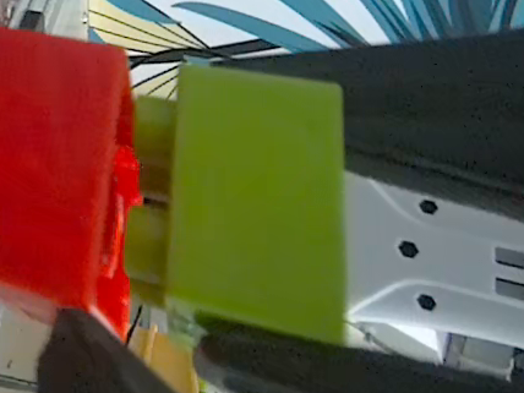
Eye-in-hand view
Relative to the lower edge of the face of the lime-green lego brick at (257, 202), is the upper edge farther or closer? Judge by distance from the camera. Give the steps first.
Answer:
Normal (right, down, forward): (0.25, -0.19, -0.95)
Result: farther
